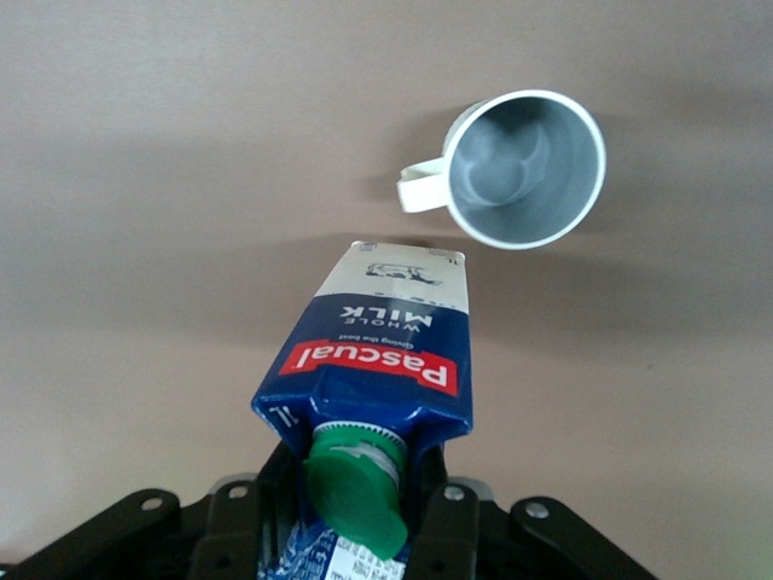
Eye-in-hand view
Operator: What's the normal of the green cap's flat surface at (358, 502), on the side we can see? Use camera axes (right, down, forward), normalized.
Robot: [-0.36, 0.20, -0.91]
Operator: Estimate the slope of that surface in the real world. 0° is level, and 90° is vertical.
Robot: 19 degrees
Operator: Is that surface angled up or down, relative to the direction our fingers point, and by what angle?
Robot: 8 degrees down
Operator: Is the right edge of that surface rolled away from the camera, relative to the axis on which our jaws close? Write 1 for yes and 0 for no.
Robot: 0
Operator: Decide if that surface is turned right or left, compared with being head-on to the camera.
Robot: Left
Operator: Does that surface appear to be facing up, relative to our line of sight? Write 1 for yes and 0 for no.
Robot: 0
